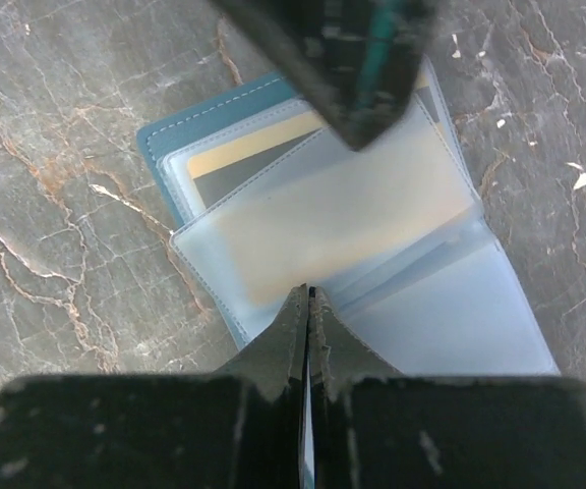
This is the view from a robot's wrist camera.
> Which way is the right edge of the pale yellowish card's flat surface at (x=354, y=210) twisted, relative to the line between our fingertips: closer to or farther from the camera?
farther
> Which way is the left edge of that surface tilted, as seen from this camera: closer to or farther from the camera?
closer
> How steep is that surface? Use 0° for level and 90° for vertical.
1°
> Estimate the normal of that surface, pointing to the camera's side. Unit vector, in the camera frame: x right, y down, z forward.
x=0.13, y=0.06, z=-0.99
